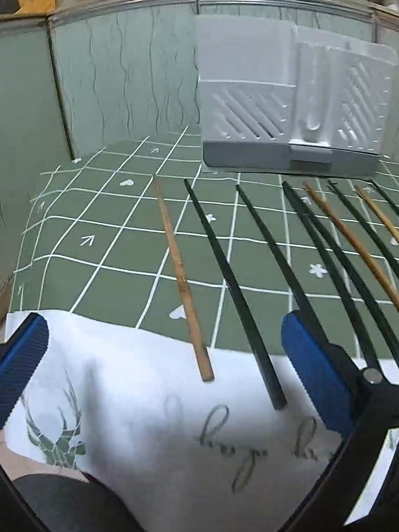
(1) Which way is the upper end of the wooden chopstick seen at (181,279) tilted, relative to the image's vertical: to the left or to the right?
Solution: To the left.
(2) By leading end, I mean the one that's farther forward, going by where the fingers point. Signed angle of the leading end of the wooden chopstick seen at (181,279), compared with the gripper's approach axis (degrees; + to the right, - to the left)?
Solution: -9
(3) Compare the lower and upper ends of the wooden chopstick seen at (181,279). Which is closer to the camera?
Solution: The lower end.
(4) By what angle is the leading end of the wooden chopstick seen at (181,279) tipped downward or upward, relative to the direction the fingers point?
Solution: 25 degrees upward.
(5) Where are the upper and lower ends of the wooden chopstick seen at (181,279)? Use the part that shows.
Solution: (154,176) and (208,382)
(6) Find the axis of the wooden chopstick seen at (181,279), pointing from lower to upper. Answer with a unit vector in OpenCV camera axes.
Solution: x=-0.24, y=-0.71, z=0.67
